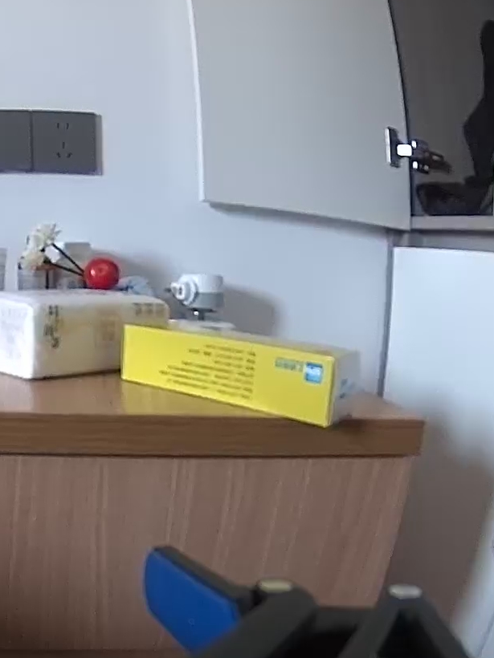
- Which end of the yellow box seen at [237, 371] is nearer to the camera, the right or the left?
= the right end
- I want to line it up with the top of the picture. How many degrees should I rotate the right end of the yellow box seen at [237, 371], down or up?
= turn it 14° up
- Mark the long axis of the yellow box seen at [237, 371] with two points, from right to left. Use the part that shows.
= [352, 401] and [121, 344]
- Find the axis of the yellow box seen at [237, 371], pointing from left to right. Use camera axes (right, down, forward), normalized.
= x=0.88, y=0.15, z=-0.46
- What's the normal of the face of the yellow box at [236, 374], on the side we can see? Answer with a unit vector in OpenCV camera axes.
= x=-0.47, y=0.05, z=-0.88
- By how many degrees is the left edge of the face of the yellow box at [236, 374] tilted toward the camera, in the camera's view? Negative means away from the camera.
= -29
